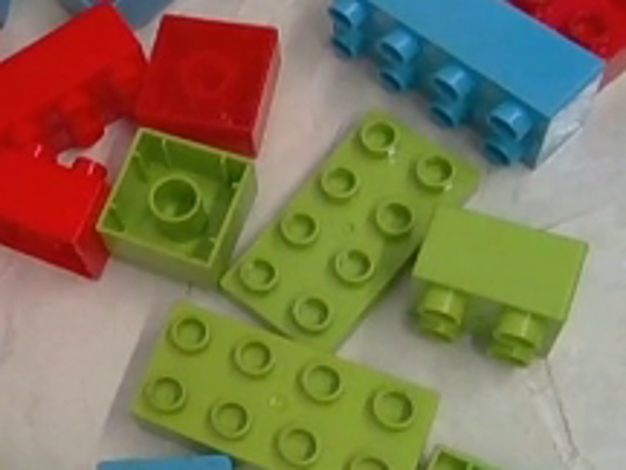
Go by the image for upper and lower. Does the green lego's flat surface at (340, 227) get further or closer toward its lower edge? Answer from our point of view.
closer

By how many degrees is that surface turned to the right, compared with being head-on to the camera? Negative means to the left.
2

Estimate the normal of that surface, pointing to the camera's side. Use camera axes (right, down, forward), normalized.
x=0.01, y=-0.32, z=-0.95

